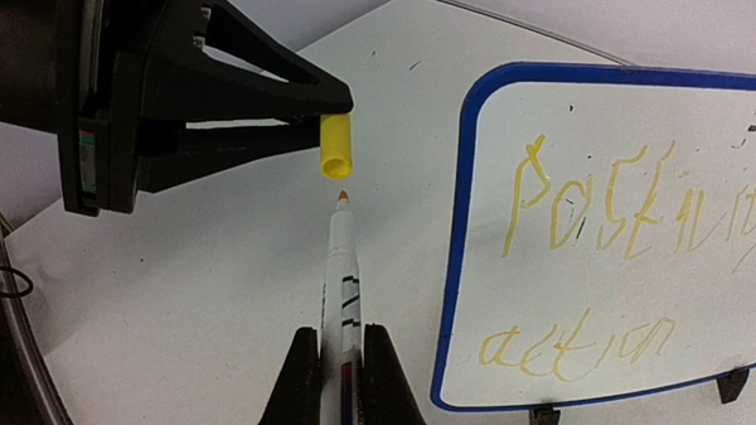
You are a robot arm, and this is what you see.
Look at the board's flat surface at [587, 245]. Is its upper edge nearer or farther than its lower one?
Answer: nearer
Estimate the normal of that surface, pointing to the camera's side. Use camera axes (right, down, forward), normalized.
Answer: [-0.08, 0.58, -0.81]
